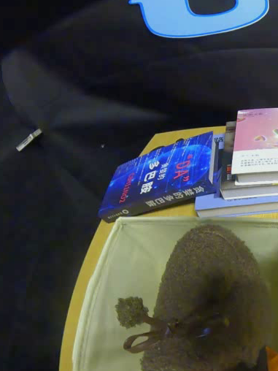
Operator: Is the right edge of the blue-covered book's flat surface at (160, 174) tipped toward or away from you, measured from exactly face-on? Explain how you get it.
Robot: Normal (right, down, forward): x=-0.60, y=-0.60, z=-0.52
Result: toward
